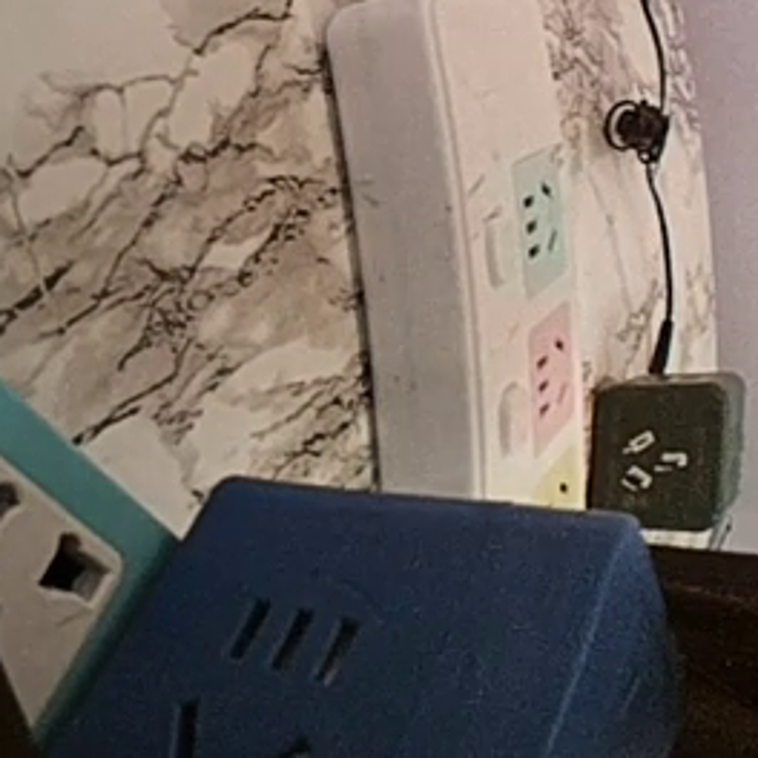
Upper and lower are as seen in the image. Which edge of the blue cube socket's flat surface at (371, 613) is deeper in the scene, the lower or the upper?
upper
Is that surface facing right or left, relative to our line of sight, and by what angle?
left by 24 degrees
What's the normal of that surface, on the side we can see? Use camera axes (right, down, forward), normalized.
x=-0.40, y=-0.57, z=-0.72
